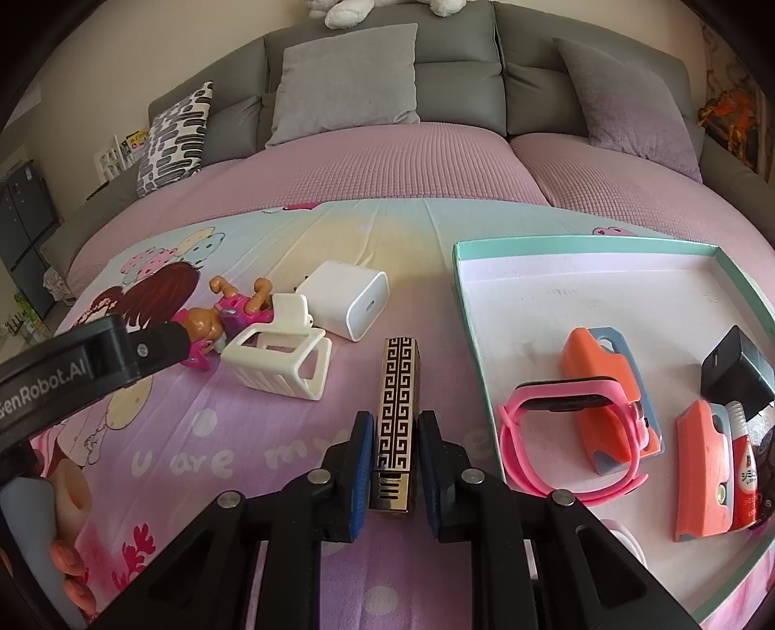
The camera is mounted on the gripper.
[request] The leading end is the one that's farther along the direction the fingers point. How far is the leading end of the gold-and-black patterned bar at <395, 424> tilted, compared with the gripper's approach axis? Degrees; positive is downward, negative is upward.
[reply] -36
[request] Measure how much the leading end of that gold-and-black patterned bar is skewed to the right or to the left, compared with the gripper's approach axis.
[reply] right by 6 degrees
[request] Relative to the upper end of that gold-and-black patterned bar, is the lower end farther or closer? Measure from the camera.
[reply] closer
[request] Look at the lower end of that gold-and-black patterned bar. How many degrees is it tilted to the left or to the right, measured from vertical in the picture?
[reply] left by 5 degrees
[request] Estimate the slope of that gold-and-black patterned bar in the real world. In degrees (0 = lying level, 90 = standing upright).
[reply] 1 degree
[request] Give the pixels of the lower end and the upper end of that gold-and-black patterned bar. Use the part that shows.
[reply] <387, 512> and <402, 336>
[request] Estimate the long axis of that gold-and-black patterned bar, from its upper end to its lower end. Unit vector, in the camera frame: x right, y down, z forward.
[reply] x=-0.09, y=0.71, z=-0.69
